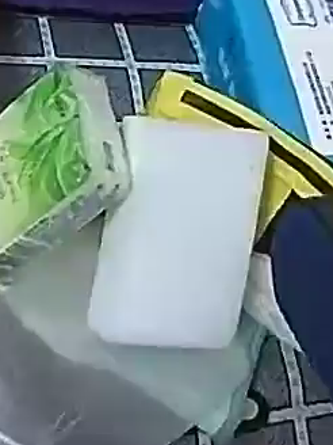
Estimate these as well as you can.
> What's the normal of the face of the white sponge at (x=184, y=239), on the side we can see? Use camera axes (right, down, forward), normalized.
x=0.29, y=0.06, z=-0.95
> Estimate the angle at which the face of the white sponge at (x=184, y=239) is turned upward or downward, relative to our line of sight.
downward by 5°
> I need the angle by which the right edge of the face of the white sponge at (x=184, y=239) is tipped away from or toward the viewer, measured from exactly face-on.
away from the viewer by 18°
